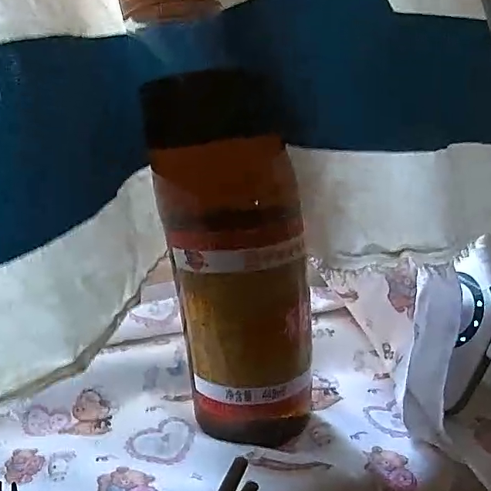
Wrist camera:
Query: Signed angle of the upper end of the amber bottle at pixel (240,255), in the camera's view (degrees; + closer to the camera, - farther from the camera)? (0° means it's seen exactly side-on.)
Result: 9
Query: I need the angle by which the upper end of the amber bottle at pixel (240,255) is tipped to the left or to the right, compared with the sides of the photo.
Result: 8° left
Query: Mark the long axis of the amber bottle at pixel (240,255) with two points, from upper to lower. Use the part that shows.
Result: (201,71) and (251,445)
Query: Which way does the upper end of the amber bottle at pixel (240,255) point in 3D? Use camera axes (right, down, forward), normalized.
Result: [-0.09, -0.99, -0.12]
